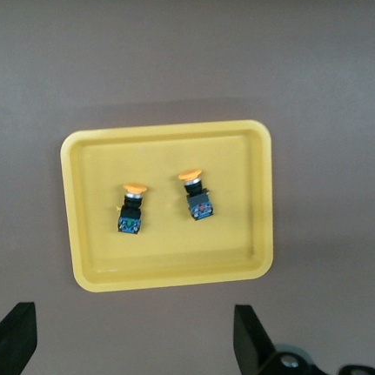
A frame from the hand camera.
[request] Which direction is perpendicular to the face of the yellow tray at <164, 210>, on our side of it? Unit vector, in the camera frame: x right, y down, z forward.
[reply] x=0.13, y=0.14, z=-0.98
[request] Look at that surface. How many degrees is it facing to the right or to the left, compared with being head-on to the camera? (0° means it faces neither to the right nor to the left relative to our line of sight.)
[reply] 3° right
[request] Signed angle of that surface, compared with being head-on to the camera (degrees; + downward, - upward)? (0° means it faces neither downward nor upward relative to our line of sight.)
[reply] 12
